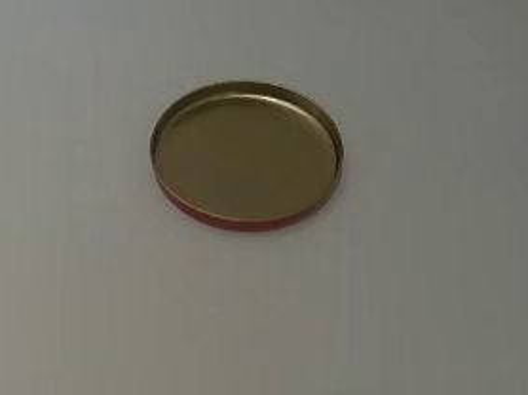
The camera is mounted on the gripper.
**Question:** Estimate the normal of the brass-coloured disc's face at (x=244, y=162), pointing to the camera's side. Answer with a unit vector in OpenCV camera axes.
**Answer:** [0.15, -0.62, -0.77]

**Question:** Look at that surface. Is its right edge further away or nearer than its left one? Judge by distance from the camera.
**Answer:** further away

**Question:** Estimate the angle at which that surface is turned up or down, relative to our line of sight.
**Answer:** up by 41°

